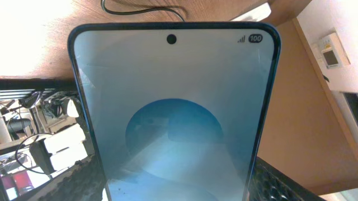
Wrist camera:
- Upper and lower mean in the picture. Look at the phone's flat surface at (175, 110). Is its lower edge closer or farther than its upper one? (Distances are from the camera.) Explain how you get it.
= Normal (right, down, forward): [-0.03, 0.42, -0.91]
Result: Farther
